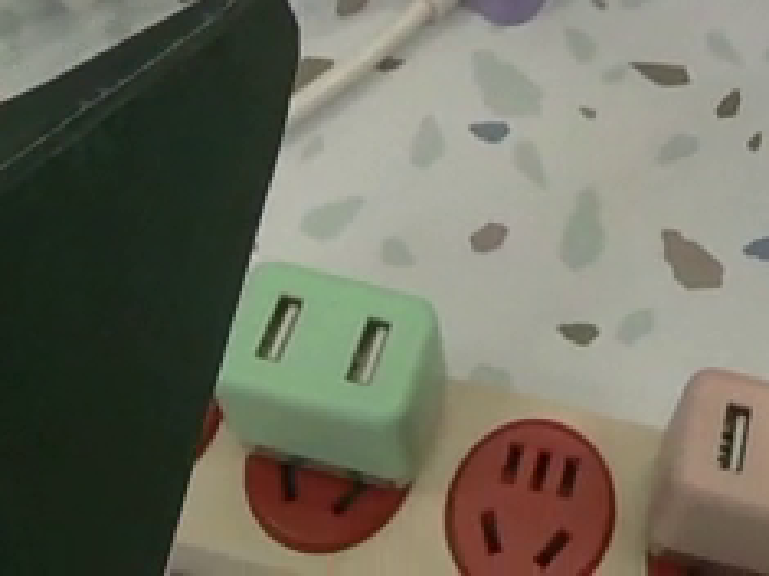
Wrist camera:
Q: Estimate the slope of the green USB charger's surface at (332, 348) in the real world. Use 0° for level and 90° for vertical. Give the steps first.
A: Normal (right, down, forward): x=-0.10, y=-0.31, z=-0.95
Up: x=-0.08, y=-0.37, z=-0.92
Result: 4 degrees
